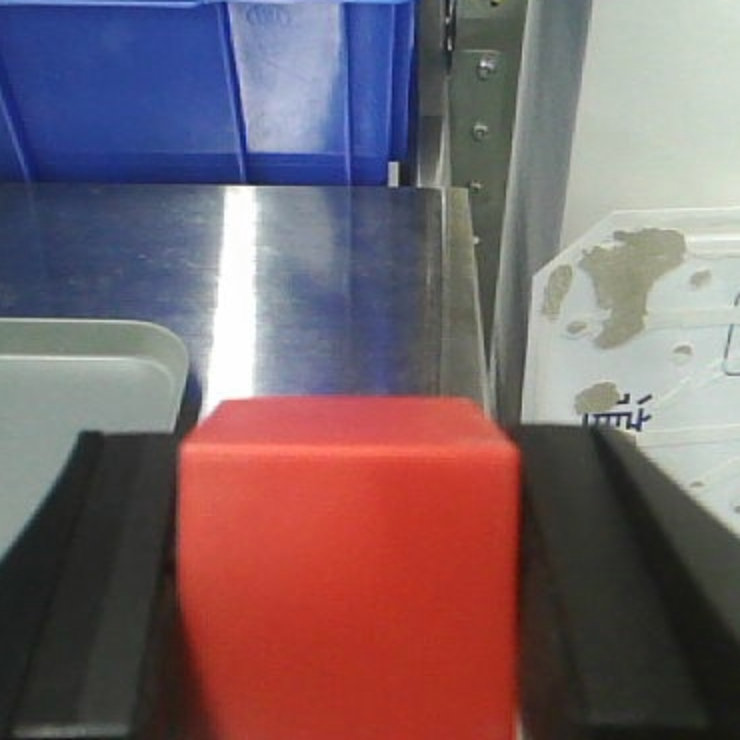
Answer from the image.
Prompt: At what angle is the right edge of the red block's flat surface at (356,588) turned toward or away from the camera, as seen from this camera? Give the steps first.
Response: Normal (right, down, forward): x=0.09, y=0.28, z=-0.96
Result: 5 deg away from the camera.

